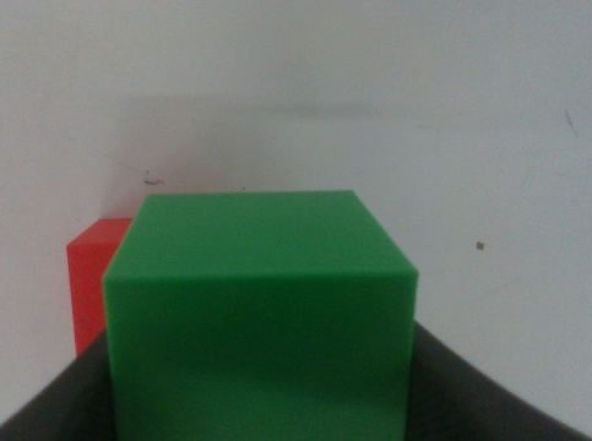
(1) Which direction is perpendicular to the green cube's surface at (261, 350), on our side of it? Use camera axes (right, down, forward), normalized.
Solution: [0.13, 0.27, -0.96]
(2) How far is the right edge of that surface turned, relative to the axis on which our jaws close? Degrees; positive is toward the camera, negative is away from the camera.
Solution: -2
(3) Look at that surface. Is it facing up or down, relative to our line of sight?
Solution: Down.
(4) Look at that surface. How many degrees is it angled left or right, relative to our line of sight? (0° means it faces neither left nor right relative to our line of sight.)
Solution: 4 deg right.
